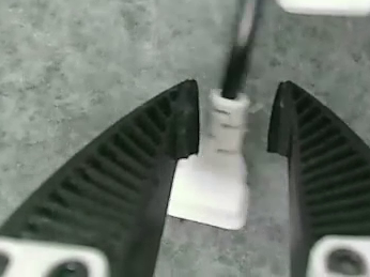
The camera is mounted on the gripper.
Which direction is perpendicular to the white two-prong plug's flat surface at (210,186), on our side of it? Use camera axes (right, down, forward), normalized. [-0.21, 0.51, -0.83]
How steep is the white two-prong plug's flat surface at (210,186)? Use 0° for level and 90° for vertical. 12°
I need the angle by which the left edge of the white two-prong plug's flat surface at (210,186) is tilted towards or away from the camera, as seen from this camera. away by 12°
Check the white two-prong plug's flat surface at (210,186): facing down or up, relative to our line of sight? down
